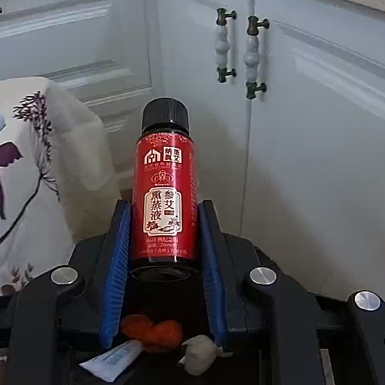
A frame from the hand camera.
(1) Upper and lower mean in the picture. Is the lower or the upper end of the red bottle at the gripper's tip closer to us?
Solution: the lower end
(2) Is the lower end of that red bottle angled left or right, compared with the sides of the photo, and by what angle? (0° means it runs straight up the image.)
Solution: left by 1 deg
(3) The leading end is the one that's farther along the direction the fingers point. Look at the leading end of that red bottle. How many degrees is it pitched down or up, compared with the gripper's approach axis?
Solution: up by 36 deg
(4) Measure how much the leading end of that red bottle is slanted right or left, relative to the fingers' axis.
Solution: right by 1 deg
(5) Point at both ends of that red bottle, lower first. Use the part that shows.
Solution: [163, 281] and [165, 98]
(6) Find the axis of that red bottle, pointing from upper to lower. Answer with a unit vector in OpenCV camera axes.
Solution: x=0.03, y=0.89, z=-0.46
